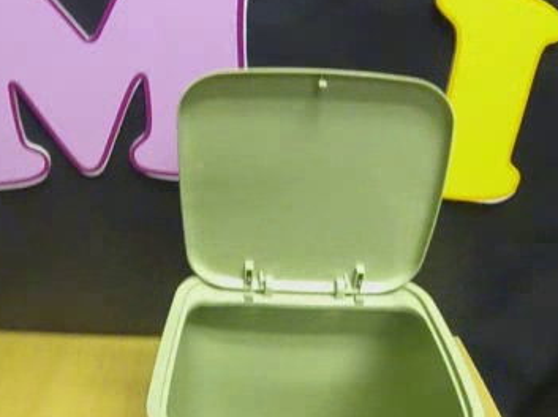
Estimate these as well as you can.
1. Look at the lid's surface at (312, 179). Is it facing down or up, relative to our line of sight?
down
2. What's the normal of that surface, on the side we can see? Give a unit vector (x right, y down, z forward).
(0.03, 0.48, -0.88)
